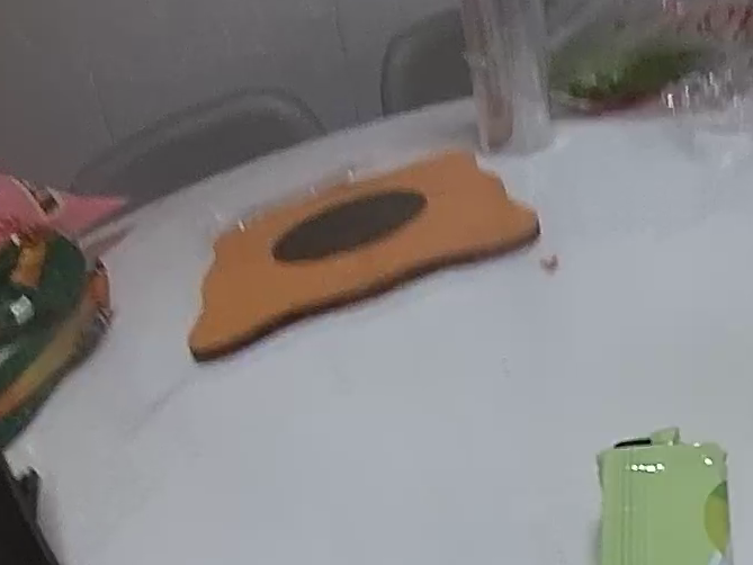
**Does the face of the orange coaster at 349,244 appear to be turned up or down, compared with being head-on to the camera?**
up

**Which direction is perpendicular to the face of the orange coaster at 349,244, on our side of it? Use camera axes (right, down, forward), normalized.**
x=-0.28, y=-0.86, z=-0.42

